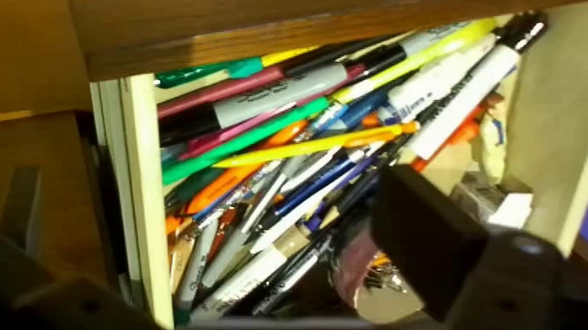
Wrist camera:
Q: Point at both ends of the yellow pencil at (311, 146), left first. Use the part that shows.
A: (214, 164) and (418, 127)
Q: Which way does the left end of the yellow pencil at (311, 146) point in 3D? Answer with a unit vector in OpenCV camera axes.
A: (-0.95, 0.19, -0.26)
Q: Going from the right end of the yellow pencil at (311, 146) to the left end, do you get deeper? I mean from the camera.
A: no
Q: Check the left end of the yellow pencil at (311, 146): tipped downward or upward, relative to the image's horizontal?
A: down
